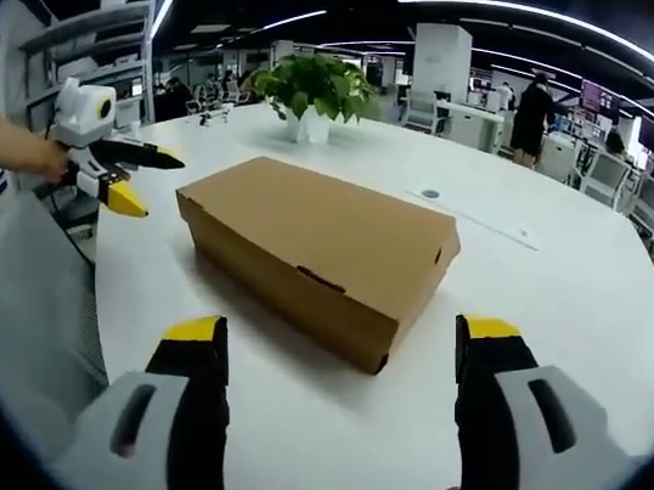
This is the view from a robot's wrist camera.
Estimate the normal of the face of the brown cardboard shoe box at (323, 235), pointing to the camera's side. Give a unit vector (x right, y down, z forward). [0.02, -0.78, -0.62]
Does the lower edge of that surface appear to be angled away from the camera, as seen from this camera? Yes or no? no
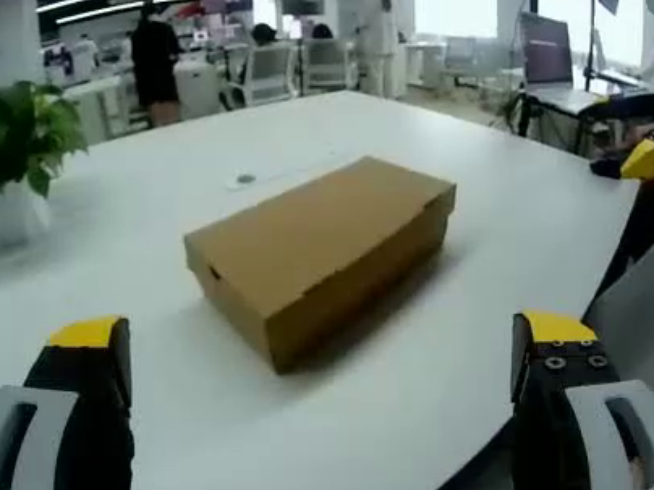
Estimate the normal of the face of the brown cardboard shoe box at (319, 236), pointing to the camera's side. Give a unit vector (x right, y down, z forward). [-0.03, -0.79, -0.61]
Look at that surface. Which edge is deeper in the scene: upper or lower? the upper edge
